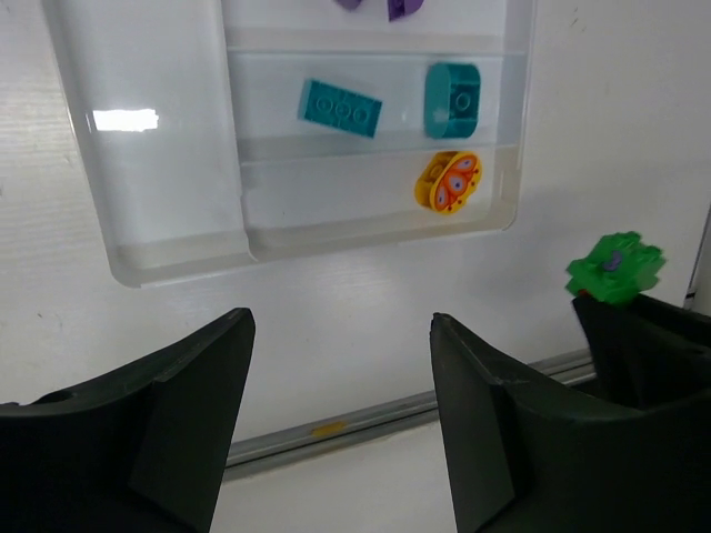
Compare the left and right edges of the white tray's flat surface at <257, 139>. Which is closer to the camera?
Left
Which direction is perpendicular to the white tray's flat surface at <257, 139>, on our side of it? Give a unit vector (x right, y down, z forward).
[0.35, 0.32, -0.88]
